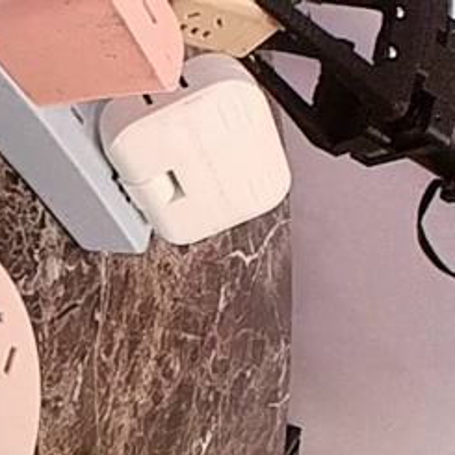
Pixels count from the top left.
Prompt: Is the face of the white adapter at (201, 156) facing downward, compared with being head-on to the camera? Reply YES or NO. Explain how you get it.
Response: Normal (right, down, forward): [0.29, 0.72, -0.63]
Result: YES

